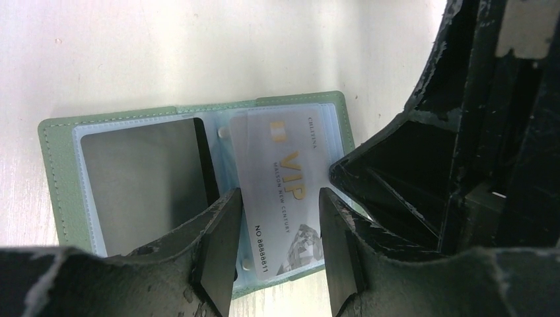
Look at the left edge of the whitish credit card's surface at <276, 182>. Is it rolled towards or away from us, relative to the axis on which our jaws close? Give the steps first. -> Normal (right, down, forward): (0.32, -0.09, -0.94)
Line between the fingertips: (1.00, -0.01, -0.01)
Result: Towards
